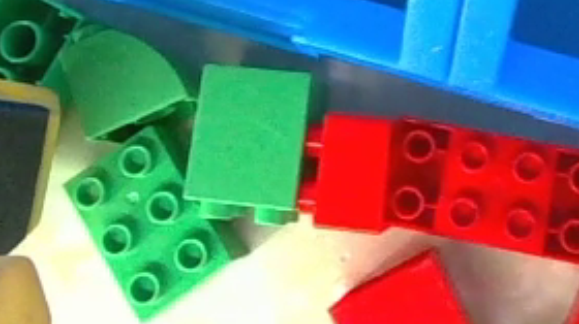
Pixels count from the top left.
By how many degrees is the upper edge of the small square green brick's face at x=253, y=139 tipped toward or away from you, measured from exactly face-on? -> Away by 3°.
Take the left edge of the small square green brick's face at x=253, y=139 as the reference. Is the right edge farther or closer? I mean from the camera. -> Closer.
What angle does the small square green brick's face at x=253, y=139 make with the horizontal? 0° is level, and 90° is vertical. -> 2°.
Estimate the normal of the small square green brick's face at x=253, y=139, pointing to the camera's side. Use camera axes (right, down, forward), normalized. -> x=-0.22, y=-0.03, z=-0.98
